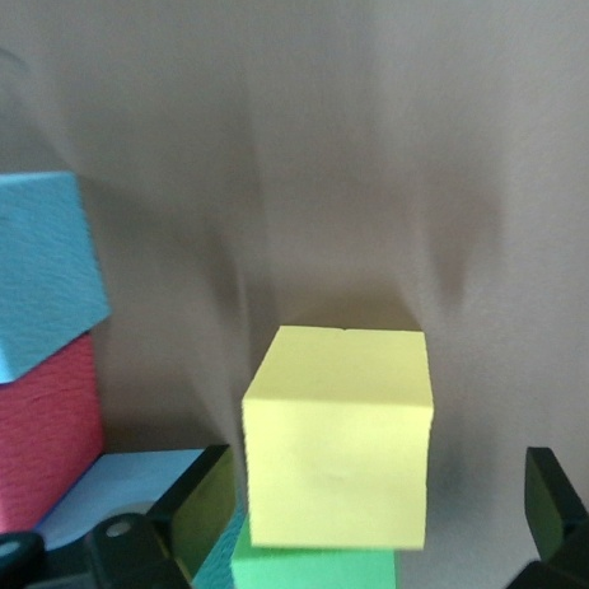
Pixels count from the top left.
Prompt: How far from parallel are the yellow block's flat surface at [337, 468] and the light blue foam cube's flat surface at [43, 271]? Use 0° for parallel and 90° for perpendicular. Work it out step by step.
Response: Normal (right, down, forward): (-0.19, 0.27, -0.94)
Other normal: (0.97, -0.08, -0.21)
Result: 90°

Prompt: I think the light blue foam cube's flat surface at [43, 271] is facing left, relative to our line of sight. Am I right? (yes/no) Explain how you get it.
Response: Normal (right, down, forward): (0.97, -0.08, -0.21)
Result: No

